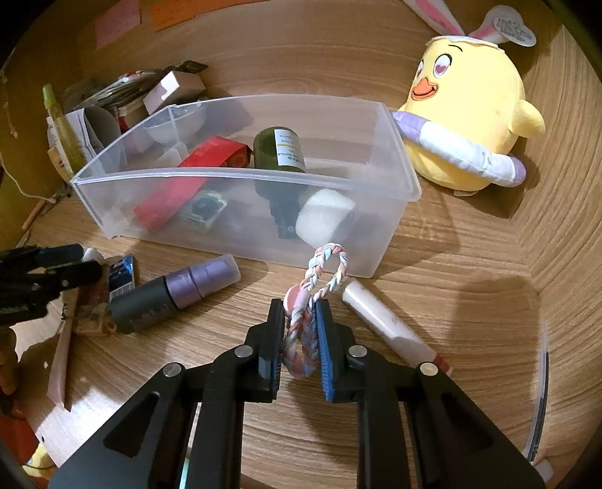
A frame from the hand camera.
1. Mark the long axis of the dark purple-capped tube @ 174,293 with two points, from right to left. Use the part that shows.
236,264 and 114,322
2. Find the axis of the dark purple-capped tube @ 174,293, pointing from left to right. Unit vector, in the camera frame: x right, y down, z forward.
(0.81, -0.38, 0.44)
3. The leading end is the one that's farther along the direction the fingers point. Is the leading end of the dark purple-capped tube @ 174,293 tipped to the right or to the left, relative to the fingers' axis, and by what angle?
right by 58°
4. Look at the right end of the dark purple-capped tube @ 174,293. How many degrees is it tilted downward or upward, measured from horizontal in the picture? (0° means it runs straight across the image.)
up by 25°
